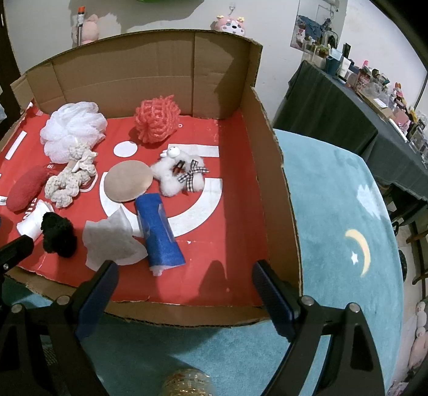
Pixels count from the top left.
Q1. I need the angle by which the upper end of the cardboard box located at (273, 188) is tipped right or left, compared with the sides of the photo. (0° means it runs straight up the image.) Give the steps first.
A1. Ends: upper (242, 88); lower (285, 292)
Result: 12° left

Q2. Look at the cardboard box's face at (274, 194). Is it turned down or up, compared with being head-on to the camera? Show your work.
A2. Normal (right, down, forward): (-0.99, -0.09, -0.14)
Result: up

